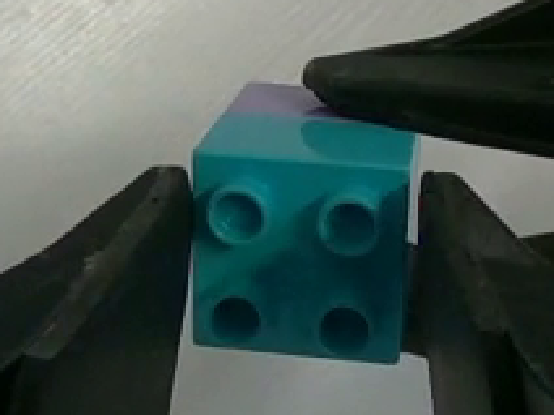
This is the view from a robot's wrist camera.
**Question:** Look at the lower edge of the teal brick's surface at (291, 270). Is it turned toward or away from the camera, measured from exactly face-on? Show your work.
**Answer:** Normal (right, down, forward): x=-0.09, y=0.36, z=-0.93
Result: Away.

